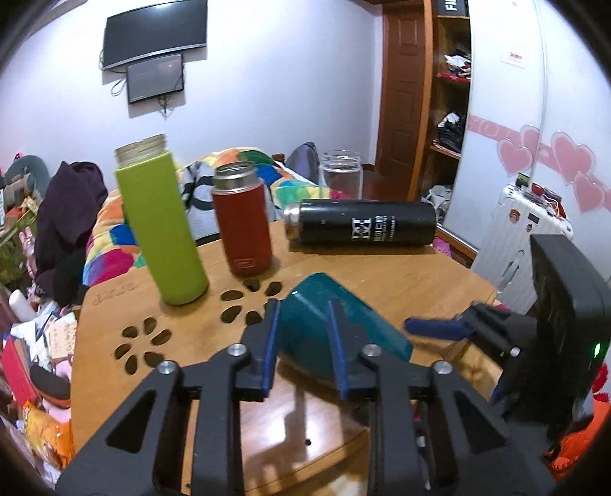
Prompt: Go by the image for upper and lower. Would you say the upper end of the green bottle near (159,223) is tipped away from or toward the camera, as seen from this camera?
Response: Toward

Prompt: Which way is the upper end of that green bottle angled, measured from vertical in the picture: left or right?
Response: Left

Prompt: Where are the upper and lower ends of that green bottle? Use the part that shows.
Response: (140,140) and (190,302)

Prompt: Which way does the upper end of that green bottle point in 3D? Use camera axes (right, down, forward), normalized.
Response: (-0.03, -0.84, -0.54)

